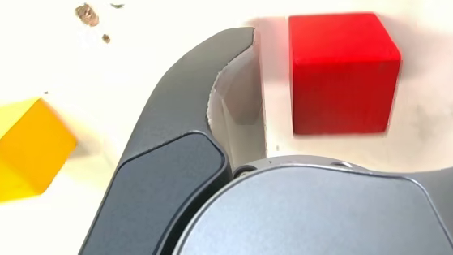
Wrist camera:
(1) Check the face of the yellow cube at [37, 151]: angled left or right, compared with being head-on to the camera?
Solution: right
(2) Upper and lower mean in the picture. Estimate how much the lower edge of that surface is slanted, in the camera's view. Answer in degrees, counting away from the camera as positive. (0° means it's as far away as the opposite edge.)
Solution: -3
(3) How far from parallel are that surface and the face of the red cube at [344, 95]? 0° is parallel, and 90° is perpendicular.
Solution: 85 deg
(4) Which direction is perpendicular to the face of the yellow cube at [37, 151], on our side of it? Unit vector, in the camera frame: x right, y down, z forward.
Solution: (0.94, -0.10, -0.34)
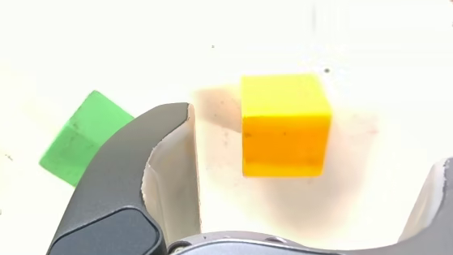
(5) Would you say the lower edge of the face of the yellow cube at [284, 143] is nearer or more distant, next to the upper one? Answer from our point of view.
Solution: more distant
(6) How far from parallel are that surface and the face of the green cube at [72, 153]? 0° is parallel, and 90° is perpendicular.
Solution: 2 deg
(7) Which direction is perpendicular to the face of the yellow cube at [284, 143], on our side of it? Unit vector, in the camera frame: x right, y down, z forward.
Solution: (-0.03, 0.55, -0.83)
